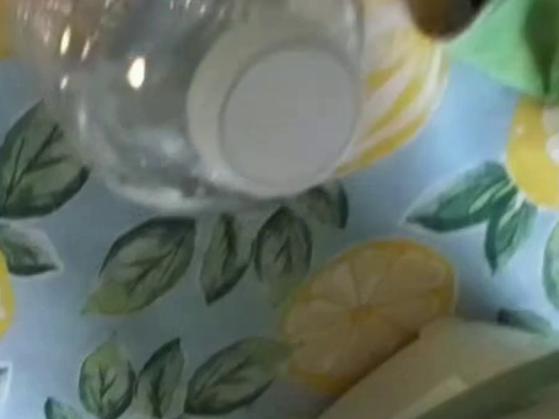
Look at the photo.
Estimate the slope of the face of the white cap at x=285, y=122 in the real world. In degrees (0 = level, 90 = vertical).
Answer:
5°
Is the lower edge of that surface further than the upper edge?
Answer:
yes
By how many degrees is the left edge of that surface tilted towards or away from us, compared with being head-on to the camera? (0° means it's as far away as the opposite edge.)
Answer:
21° towards
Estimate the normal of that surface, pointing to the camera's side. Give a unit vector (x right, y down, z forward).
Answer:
[0.33, 0.41, -0.85]
